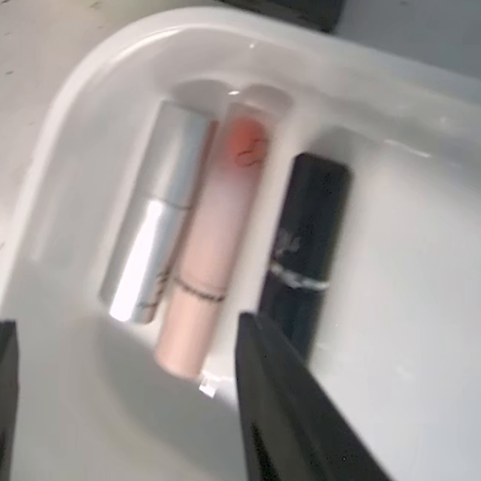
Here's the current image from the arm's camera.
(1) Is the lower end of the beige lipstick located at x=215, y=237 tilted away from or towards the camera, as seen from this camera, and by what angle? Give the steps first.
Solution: Ends: lower x=174, y=375; upper x=251, y=113
Axis, upper to lower (right, down, forward): [-0.33, 0.91, 0.23]
Result: 15° away from the camera
